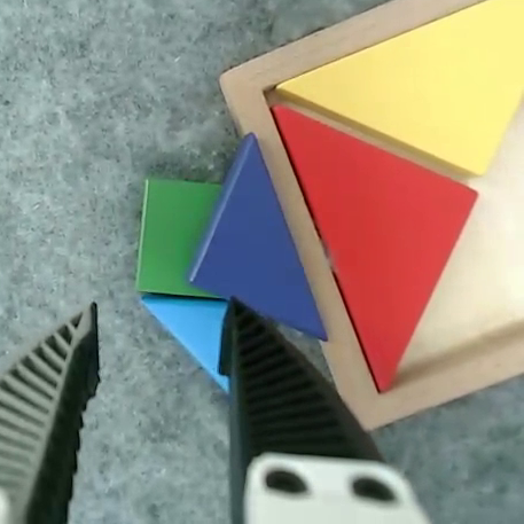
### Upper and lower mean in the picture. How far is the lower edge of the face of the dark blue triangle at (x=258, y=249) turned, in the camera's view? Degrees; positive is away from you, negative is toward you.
1

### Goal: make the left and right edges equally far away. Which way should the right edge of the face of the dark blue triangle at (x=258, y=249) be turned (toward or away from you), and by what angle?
Turn it 17 degrees toward me.

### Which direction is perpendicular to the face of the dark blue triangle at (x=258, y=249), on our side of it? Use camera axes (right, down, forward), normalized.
x=0.30, y=0.03, z=-0.95

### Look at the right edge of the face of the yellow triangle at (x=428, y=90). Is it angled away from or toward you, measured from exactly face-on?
Away from me.

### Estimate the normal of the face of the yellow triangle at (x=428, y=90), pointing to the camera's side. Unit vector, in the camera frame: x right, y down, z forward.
x=0.10, y=0.16, z=-0.98

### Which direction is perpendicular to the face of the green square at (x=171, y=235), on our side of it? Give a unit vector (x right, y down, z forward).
x=0.29, y=-0.05, z=-0.96

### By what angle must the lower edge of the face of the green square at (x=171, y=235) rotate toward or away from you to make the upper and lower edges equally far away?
Turn it 6 degrees away from me.

